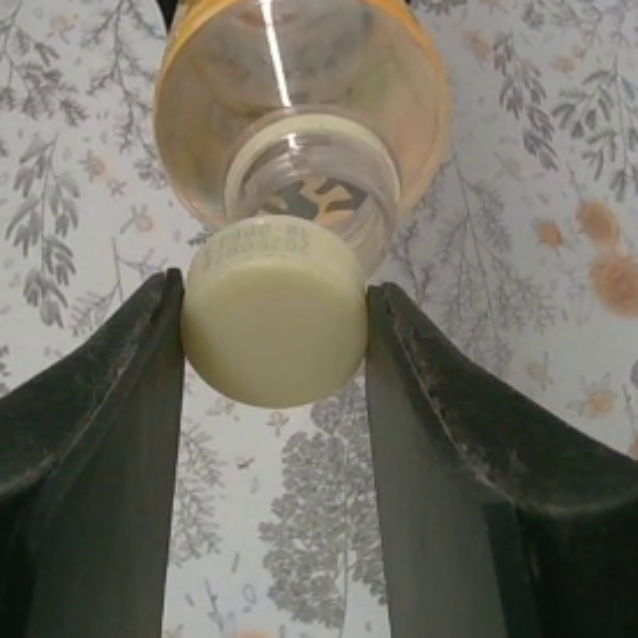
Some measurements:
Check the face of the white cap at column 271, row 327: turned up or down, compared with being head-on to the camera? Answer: Down
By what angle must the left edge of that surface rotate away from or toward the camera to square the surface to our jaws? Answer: Turn it 3 degrees away from the camera
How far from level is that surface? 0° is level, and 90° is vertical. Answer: 53 degrees
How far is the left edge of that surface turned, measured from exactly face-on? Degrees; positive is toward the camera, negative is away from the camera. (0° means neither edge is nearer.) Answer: 2
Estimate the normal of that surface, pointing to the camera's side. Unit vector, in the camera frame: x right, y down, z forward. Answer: [0.08, 0.55, -0.83]
